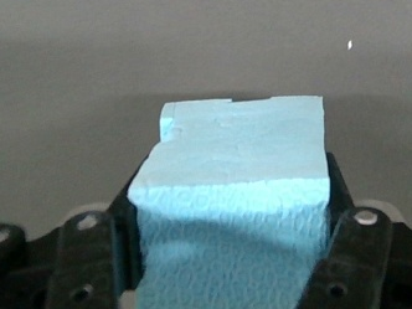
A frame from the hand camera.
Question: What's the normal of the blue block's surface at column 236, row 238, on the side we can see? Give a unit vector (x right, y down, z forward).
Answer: [-0.08, 0.34, -0.94]

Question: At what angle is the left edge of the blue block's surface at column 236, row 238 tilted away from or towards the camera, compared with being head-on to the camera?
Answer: 1 degree away from the camera

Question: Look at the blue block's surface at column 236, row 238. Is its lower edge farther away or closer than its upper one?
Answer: farther away

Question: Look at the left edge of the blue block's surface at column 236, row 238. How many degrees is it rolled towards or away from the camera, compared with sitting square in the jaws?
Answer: 3 degrees towards the camera

